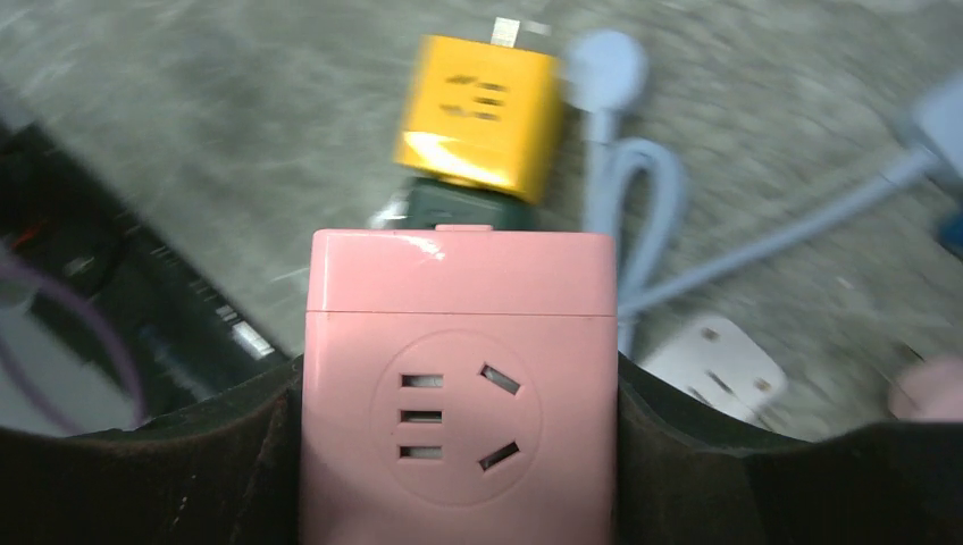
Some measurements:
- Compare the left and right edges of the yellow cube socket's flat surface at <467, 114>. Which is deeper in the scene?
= Left
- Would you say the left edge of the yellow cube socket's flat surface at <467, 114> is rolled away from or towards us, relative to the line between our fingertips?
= Away
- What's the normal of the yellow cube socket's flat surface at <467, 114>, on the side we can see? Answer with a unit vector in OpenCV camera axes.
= [-0.25, 0.03, -0.97]
